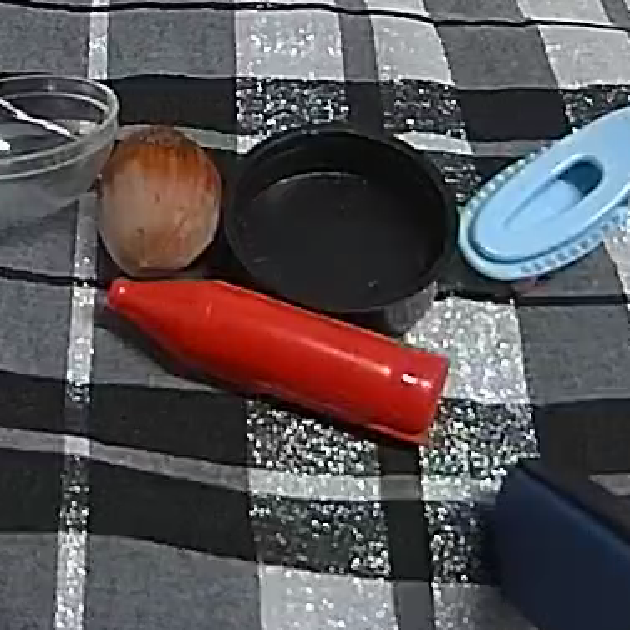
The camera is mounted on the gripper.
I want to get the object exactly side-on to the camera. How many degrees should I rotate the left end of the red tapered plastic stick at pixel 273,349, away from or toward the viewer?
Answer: turn it toward the viewer by 5 degrees
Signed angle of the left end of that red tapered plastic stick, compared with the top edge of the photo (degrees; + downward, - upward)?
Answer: -20
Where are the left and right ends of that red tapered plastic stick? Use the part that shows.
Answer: 109,288 and 437,409
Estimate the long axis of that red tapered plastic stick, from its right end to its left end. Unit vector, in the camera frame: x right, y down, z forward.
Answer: x=-0.94, y=-0.34, z=0.06
